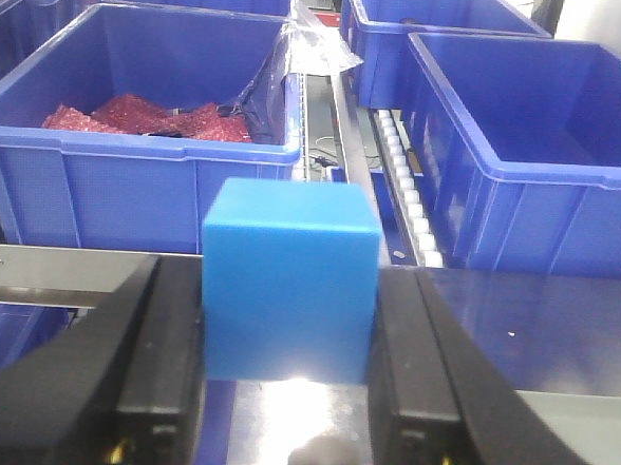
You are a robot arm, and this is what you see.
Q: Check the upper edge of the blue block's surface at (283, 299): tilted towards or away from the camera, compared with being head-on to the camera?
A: towards the camera
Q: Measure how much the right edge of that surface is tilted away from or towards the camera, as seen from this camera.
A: away from the camera by 1 deg
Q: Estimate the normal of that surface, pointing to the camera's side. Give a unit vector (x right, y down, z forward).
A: [0.06, 0.57, -0.82]
